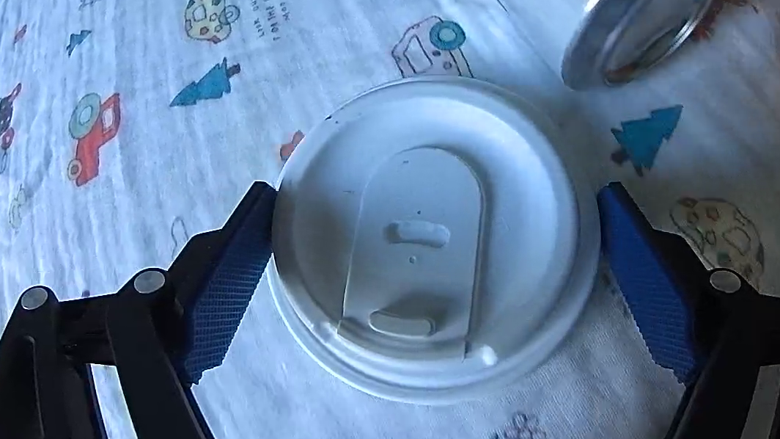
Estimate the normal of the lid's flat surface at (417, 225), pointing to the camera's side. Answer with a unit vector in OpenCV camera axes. (-0.18, -0.19, -0.96)
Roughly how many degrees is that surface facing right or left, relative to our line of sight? 8 degrees left
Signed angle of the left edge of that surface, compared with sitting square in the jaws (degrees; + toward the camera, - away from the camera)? -6
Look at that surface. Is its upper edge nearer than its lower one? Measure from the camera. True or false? false
